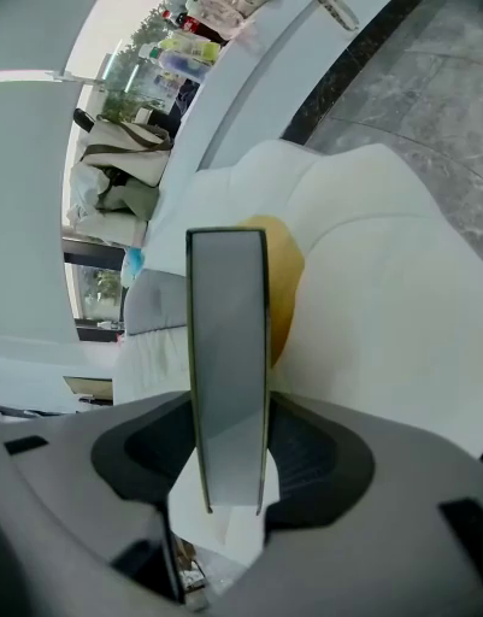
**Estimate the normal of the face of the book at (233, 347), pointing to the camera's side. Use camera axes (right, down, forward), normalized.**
[0.06, 0.00, -1.00]

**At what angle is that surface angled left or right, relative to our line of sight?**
1 degree right.

